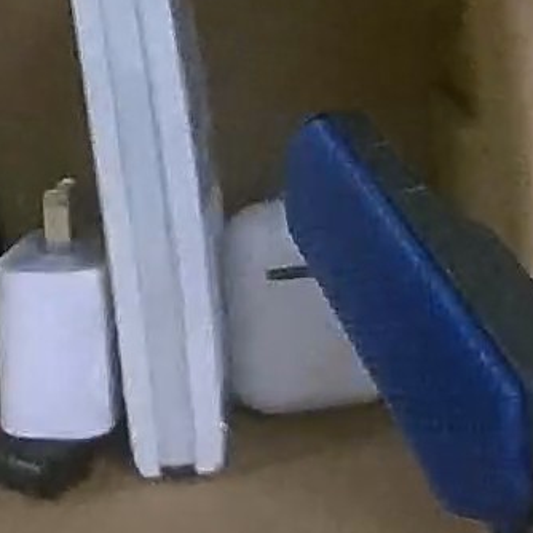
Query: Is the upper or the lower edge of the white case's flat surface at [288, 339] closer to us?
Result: Upper.
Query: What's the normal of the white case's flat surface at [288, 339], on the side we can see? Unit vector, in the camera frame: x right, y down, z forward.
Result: x=-0.01, y=0.19, z=-0.98
